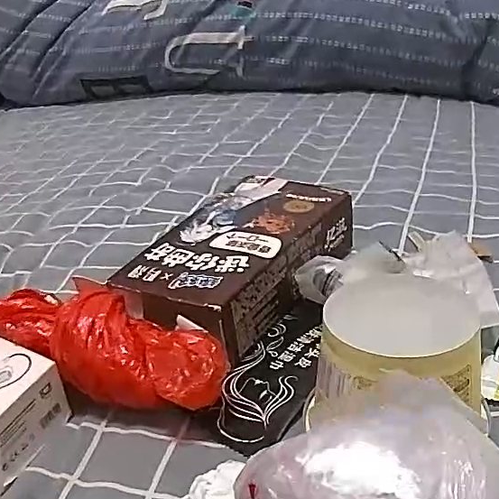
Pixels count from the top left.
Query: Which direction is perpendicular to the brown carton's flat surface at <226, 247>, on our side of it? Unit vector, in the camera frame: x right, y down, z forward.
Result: [-0.16, -0.86, -0.49]
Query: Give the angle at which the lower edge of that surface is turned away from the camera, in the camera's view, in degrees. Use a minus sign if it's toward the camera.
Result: -61
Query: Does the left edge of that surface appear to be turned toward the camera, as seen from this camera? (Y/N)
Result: N
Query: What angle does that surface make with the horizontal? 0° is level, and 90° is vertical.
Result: 2 degrees
